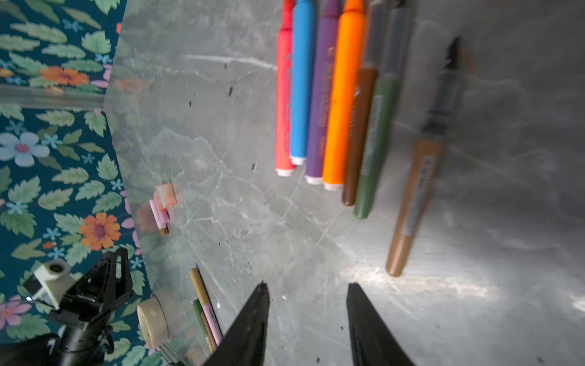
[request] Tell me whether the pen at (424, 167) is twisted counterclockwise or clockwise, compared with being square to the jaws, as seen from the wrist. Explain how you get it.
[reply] Ends: upper (462, 37); lower (391, 275)
Axis, lower to upper (right, down, forward): (0.14, -0.95, -0.29)
Fingers: (0.05, -0.47, 0.88)
Result: clockwise
